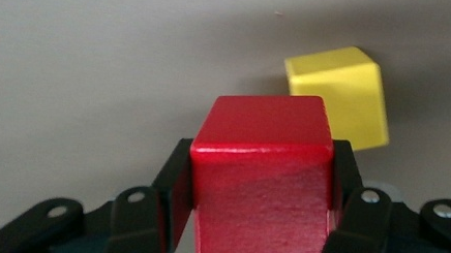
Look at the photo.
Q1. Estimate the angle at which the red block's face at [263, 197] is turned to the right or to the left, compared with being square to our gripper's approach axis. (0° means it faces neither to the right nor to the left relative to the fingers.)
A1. right by 1°

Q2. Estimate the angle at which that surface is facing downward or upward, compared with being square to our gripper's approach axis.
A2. 0°

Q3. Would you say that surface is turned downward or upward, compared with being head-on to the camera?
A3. down

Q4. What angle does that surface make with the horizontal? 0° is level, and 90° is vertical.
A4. 4°

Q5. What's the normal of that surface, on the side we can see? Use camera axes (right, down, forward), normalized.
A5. (-0.14, 0.37, -0.92)

